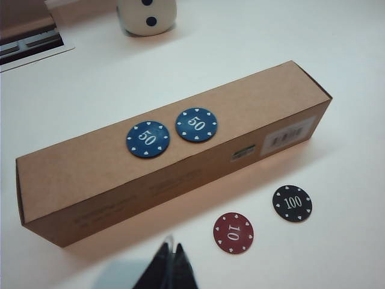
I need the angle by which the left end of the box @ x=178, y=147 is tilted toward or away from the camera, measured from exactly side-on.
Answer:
12° toward
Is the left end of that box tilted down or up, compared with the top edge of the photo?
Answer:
down
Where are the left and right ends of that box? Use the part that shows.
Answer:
x=18, y=216 and x=325, y=84
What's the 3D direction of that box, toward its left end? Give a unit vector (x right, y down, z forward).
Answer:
[-0.90, 0.39, -0.21]
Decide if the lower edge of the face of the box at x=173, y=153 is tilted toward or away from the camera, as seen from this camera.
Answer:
toward
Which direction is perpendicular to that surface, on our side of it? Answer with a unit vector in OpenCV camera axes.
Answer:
[-0.03, -0.53, -0.84]
